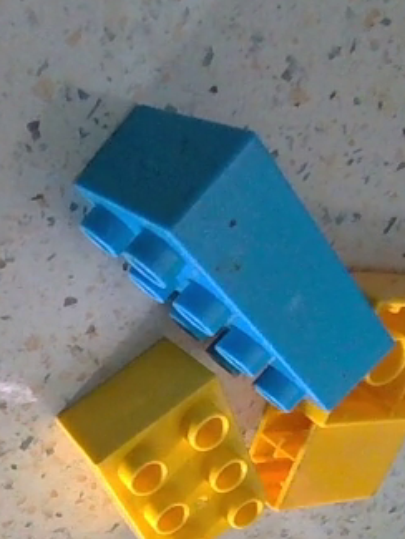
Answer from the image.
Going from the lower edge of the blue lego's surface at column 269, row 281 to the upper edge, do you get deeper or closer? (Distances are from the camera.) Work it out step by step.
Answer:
Normal (right, down, forward): [0.59, 0.35, -0.73]
Result: Closer
